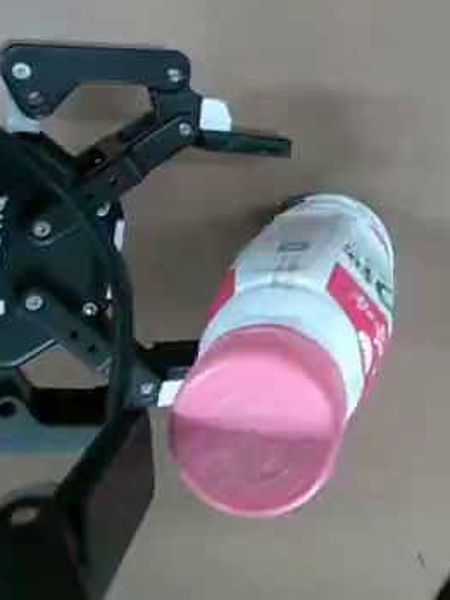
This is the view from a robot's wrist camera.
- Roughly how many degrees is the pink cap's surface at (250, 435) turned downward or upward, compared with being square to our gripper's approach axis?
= 8 deg upward
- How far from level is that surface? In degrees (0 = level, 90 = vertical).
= 7 deg
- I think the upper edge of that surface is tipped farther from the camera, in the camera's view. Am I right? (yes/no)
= no
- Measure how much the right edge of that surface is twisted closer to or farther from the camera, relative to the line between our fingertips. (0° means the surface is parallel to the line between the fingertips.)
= 0 deg
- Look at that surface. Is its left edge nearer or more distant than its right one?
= more distant
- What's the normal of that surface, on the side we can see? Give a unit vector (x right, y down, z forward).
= x=-0.18, y=0.14, z=-0.97
